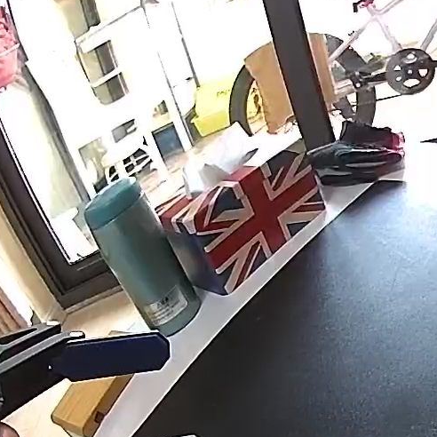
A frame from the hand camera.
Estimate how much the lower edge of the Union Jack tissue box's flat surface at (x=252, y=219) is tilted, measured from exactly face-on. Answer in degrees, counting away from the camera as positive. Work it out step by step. Normal (right, down, forward): (0.52, 0.10, -0.85)
Result: 8
